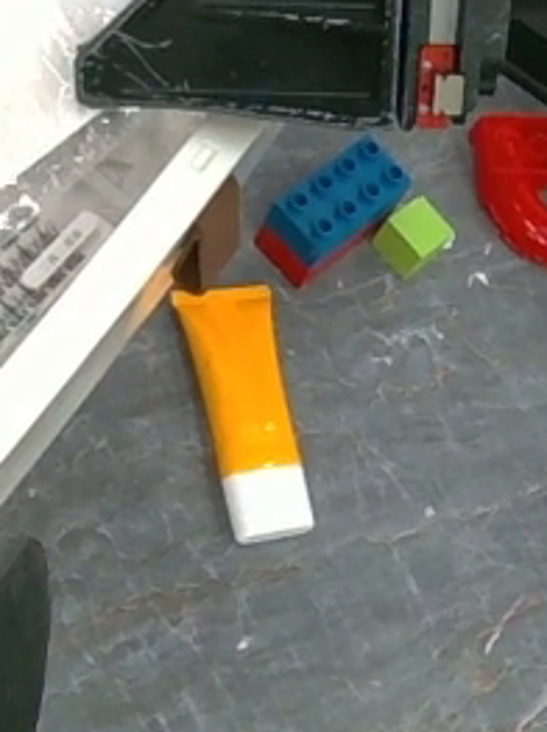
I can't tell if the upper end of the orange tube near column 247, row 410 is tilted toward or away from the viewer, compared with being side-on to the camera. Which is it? away
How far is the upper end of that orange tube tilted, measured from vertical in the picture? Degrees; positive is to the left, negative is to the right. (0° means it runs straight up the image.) 13
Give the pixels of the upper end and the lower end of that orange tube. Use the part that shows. column 219, row 283 and column 276, row 537
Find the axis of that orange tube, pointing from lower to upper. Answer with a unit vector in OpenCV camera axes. (-0.21, -0.89, 0.40)
